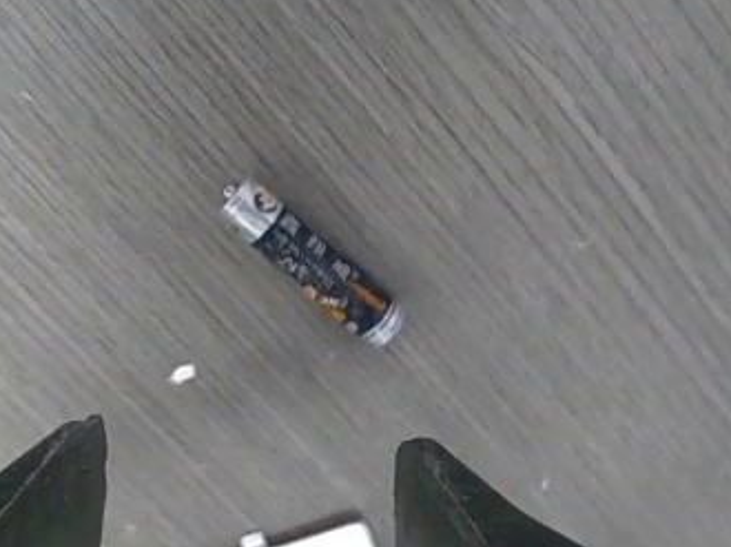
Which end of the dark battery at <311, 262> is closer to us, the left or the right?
Left.
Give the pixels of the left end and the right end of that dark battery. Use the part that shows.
<227, 188> and <394, 337>
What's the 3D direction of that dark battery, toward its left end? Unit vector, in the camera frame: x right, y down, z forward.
(-0.70, -0.64, -0.31)
